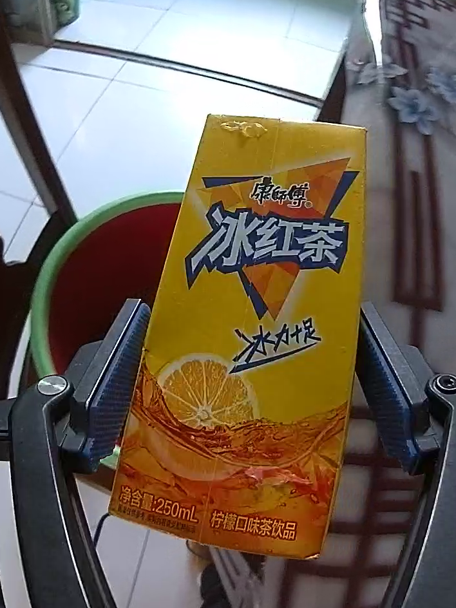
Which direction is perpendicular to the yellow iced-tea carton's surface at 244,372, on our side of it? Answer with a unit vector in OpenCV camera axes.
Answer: [-0.12, -0.27, -0.96]
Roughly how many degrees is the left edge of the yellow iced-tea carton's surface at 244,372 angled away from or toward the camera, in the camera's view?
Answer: 4 deg away.
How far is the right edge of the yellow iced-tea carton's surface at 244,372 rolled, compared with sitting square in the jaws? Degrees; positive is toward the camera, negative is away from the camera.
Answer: 5
